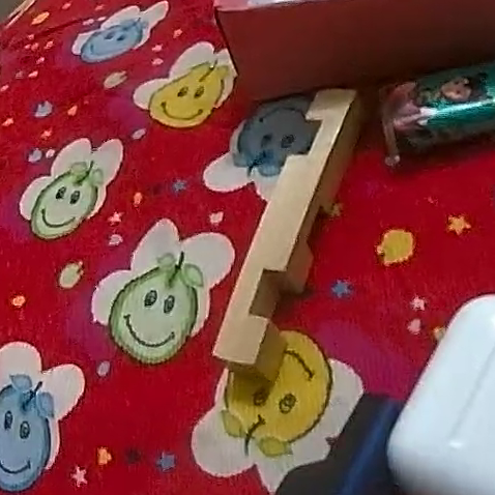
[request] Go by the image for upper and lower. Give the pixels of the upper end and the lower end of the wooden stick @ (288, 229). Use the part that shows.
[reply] (352, 91) and (234, 370)
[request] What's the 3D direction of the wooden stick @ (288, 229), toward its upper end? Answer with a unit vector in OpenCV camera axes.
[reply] [0.39, -0.86, 0.34]
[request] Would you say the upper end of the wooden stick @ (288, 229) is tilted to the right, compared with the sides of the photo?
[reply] Yes
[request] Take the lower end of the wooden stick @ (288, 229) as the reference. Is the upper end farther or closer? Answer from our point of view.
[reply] Farther
